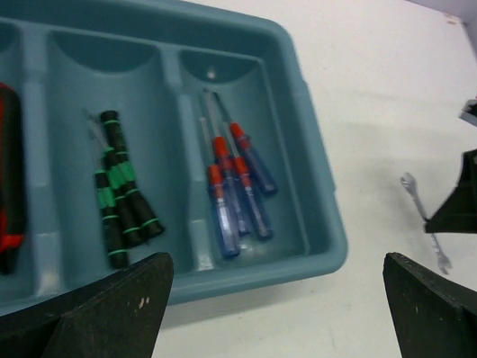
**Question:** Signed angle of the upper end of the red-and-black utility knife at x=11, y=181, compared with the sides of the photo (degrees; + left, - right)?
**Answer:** 0

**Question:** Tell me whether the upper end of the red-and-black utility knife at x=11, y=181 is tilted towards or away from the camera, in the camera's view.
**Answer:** Away from the camera

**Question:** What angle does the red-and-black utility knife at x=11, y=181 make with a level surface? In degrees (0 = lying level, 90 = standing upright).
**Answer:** 14 degrees

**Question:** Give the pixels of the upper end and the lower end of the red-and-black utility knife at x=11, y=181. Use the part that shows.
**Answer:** x=11, y=85 and x=12, y=273

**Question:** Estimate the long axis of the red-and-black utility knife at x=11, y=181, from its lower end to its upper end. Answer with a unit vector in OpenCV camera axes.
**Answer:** [-0.02, -0.99, 0.16]

